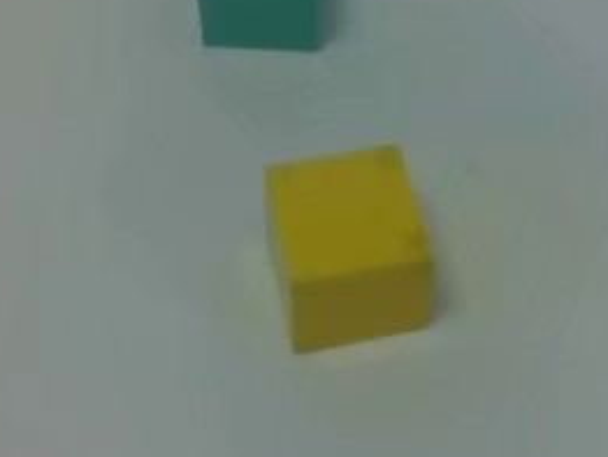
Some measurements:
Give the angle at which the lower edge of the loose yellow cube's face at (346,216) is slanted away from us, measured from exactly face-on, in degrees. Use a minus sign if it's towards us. -36
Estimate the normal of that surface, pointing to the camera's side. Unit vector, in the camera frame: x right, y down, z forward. [0.02, -0.58, -0.81]
